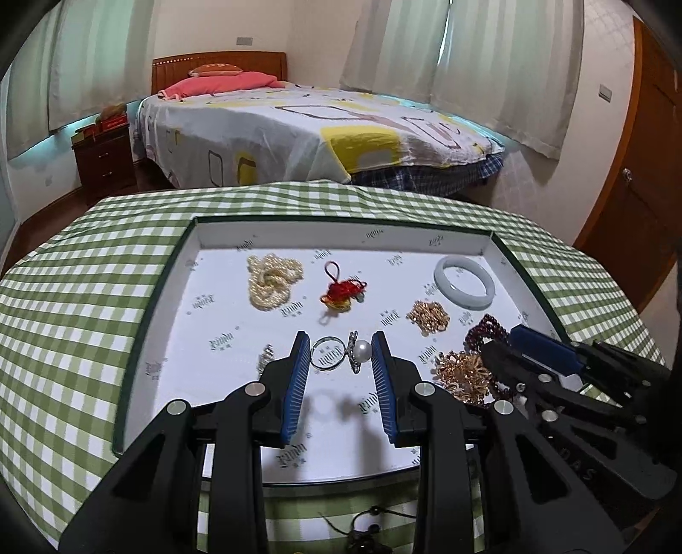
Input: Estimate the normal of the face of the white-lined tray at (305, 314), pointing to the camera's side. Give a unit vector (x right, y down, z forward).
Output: (0.13, -0.72, -0.68)
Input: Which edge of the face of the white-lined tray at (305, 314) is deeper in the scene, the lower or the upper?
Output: Upper
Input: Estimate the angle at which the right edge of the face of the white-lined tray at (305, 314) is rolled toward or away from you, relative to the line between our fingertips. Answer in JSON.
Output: {"direction": "away", "degrees": 7}
